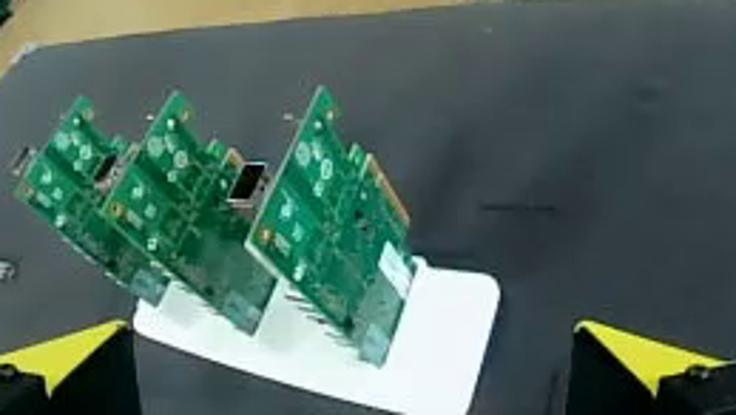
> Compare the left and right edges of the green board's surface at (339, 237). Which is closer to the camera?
left
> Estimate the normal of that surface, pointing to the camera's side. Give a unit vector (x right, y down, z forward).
x=0.88, y=0.08, z=-0.47
